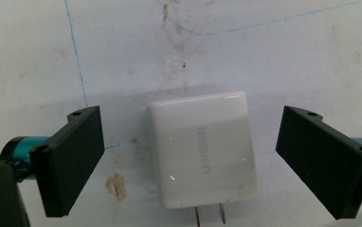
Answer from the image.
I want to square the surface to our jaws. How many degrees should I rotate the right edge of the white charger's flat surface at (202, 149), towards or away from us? turn it away from us by 3°
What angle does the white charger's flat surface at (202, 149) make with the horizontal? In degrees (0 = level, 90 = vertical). 1°
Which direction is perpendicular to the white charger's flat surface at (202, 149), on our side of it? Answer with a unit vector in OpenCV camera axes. (0.00, 0.00, -1.00)
